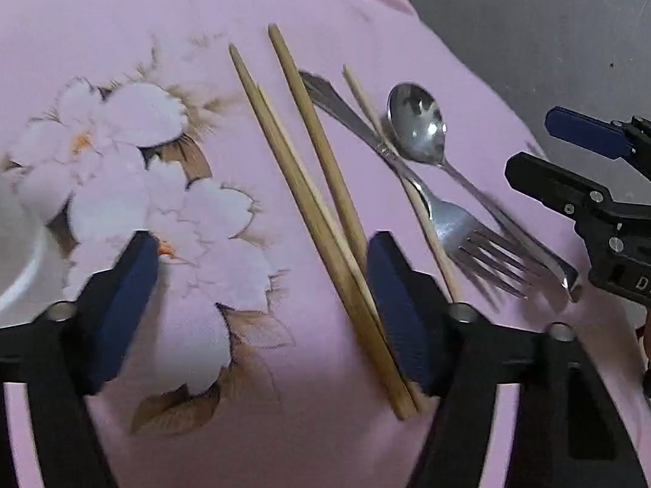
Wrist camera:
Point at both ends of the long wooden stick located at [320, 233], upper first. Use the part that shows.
[228, 46] and [407, 418]
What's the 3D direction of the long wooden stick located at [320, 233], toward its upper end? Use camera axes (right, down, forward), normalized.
x=-0.41, y=-0.85, z=0.32
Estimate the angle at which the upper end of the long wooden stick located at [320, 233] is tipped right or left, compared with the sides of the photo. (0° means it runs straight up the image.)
26° left.
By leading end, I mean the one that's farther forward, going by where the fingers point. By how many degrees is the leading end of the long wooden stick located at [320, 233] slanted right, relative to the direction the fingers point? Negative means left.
-22
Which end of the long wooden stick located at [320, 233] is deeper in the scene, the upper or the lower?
Upper.
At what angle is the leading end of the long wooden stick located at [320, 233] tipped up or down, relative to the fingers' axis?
34° up.
